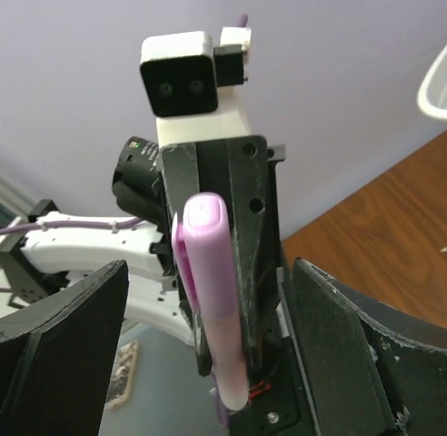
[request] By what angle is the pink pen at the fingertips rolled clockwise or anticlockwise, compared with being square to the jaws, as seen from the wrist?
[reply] 9 deg anticlockwise
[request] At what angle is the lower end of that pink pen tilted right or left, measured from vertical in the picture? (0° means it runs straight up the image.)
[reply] 11 deg right
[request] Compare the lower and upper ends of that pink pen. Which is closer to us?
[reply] Upper
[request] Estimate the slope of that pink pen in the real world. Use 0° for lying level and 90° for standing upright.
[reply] 57 deg
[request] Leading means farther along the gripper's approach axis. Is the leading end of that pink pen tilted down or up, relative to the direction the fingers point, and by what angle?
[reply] 75 deg up
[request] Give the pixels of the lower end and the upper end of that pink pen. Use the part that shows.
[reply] (237, 410) and (194, 194)
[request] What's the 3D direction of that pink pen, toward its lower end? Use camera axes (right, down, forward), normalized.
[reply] x=0.13, y=0.82, z=0.56
